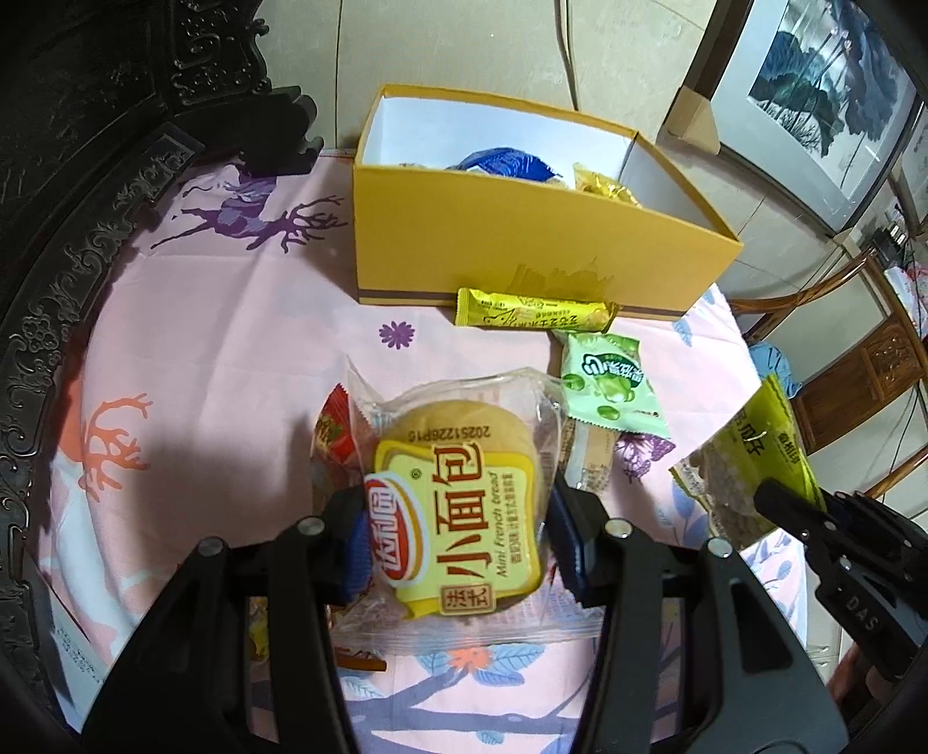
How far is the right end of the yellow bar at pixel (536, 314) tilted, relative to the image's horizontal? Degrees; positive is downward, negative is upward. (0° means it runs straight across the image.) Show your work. Ends: right (617, 320); left (455, 309)
Result: 4
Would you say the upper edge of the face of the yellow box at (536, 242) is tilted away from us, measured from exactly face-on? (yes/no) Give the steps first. Normal (right, down, forward): [0.09, 0.87, -0.49]
Result: no
